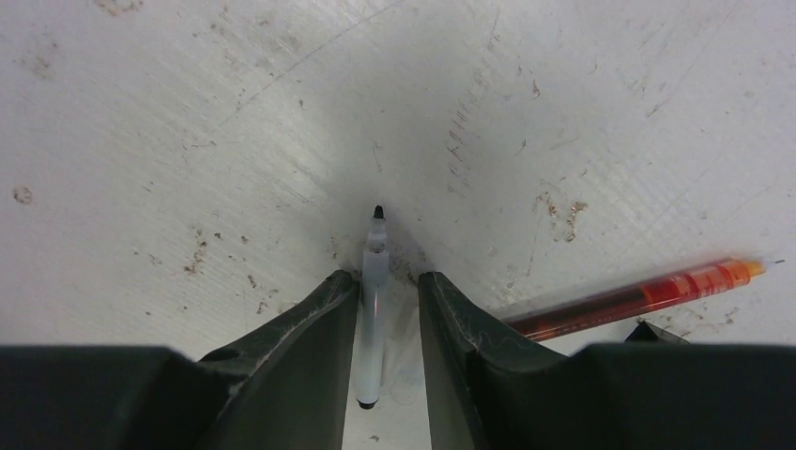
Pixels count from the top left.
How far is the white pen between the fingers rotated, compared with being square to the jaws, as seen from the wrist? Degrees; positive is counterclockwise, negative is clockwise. -4
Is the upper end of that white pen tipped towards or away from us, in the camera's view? Towards us.
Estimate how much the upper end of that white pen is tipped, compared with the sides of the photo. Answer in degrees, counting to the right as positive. 3
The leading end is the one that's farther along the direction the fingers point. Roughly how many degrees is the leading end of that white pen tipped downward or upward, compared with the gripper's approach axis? Upward by 64°.
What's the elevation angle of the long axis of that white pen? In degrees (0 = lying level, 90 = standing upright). 1°.
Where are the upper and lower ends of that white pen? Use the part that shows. (x=378, y=205) and (x=367, y=409)
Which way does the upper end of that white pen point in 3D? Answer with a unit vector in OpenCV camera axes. [0.07, -0.91, -0.41]
